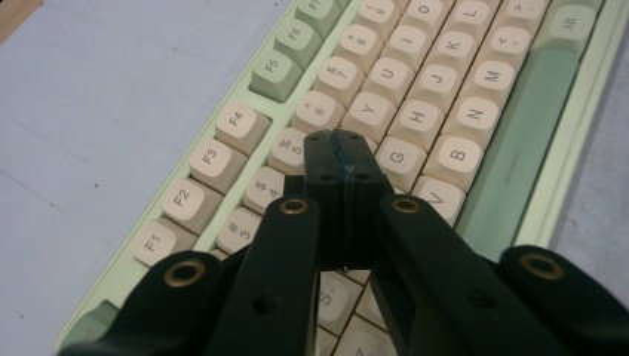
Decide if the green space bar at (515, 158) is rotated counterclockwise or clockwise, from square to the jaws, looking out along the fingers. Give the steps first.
Ends: upper (557, 49); lower (478, 254)
Axis, lower to upper (right, down, forward): (0.47, -0.85, 0.24)
Fingers: (0.00, -0.30, 0.95)
Result: CW

